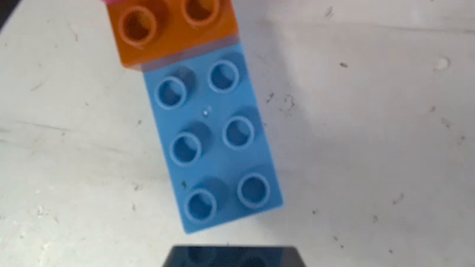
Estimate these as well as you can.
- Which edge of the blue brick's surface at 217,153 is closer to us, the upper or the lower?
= upper
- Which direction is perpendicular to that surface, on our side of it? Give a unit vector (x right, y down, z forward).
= x=0.00, y=0.10, z=-0.99
